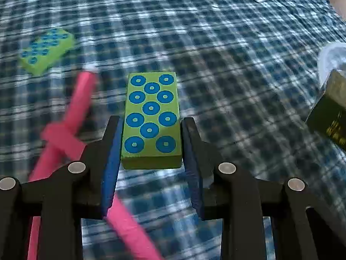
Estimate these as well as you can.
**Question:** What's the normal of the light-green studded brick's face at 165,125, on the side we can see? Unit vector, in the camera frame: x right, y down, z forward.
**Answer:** (-0.01, -0.47, -0.88)

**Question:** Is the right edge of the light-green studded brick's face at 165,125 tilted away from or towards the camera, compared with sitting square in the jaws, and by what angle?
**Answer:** 6 degrees towards the camera

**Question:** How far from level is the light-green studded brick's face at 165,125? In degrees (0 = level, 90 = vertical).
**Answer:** 11 degrees

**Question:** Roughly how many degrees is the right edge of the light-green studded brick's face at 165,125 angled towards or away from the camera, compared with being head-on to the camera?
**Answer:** 3 degrees towards the camera

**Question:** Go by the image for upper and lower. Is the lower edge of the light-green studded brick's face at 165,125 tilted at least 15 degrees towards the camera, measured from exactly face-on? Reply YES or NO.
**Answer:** YES

